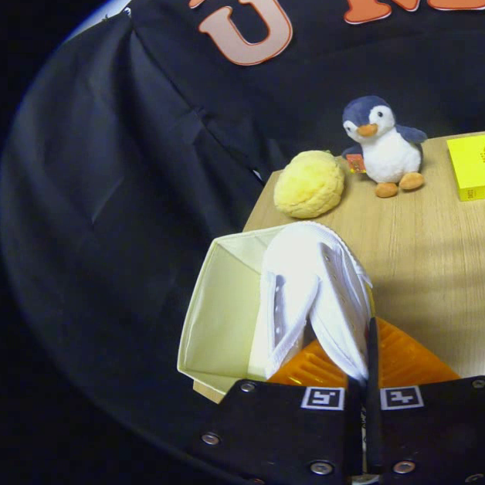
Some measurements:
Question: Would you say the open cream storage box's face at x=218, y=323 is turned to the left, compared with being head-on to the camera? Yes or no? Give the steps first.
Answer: Normal (right, down, forward): [0.67, -0.07, -0.74]
Result: No.

